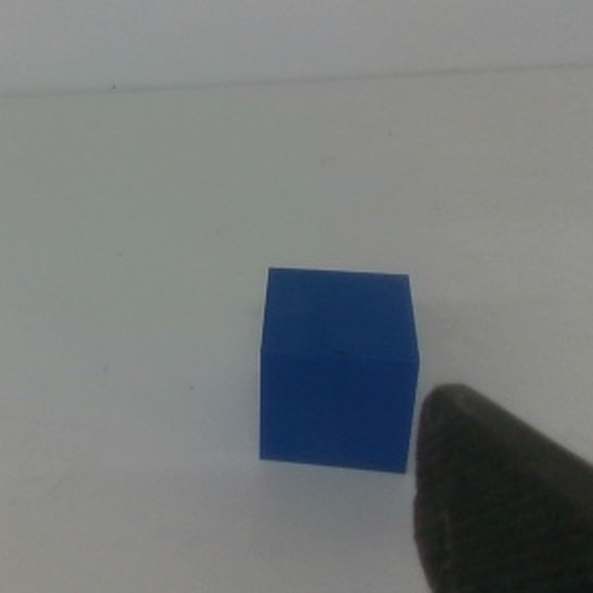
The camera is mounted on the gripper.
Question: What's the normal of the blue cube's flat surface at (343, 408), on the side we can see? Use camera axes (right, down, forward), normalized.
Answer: x=-0.03, y=0.62, z=-0.79

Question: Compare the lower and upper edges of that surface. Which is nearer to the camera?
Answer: upper

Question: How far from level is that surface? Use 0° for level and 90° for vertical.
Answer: 87 degrees

